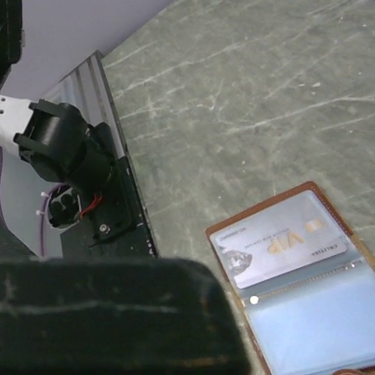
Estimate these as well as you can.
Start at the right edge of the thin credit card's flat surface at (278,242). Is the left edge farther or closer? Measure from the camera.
Farther
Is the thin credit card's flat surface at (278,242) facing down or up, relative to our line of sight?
Up
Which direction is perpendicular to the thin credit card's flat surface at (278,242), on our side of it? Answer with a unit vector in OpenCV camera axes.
(-0.46, -0.39, -0.80)
